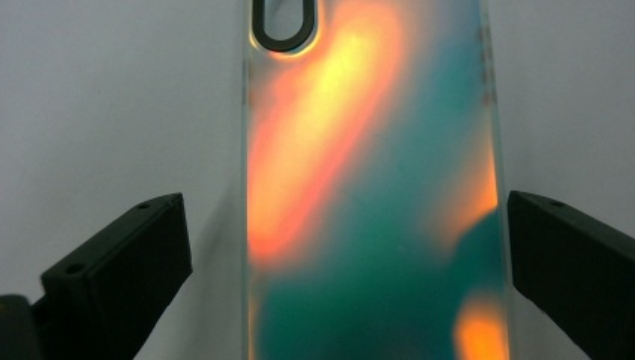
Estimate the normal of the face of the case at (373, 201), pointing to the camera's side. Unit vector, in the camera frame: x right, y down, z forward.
x=-0.10, y=-0.10, z=-0.99
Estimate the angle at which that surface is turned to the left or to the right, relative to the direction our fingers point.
6° left
